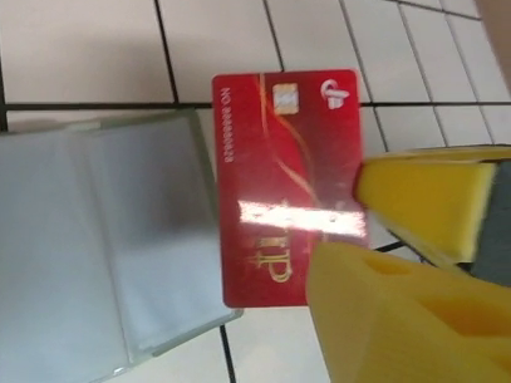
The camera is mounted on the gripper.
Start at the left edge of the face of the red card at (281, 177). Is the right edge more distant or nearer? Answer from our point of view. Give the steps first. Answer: Normal (right, down, forward): [0.18, 0.13, -0.97]
Result: More distant
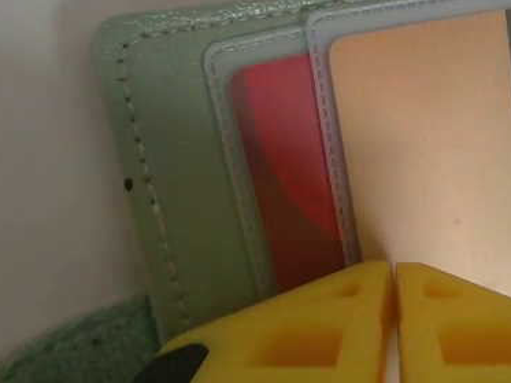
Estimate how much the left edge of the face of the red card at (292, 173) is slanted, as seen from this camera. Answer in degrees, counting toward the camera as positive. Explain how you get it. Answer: Normal (right, down, forward): [0.19, 0.22, -0.96]
Result: 15
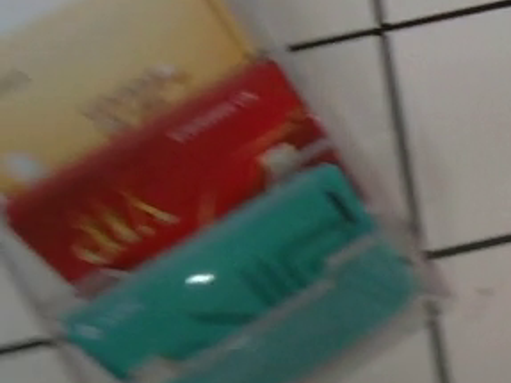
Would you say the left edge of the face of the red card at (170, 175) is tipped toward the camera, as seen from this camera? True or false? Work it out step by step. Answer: Normal (right, down, forward): [-0.14, 0.09, -0.99]
Result: False
